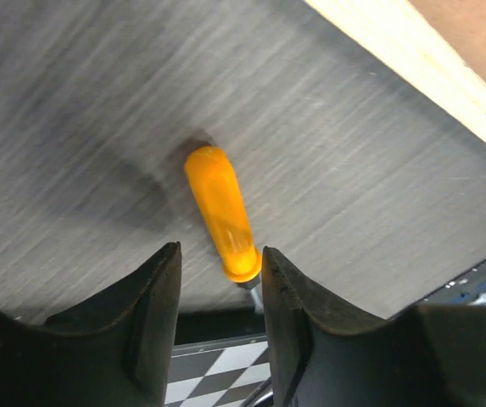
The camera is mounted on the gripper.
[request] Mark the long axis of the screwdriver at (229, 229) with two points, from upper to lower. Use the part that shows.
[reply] (198, 148) and (260, 312)
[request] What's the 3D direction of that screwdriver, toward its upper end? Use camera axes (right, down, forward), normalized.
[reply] x=-0.21, y=-0.68, z=-0.71
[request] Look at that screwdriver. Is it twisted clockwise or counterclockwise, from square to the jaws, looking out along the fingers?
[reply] CCW
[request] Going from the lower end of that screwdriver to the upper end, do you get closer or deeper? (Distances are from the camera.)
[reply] closer
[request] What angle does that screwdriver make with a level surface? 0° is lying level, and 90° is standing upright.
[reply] 6°
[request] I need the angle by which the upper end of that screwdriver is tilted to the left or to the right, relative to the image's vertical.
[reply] left by 21°
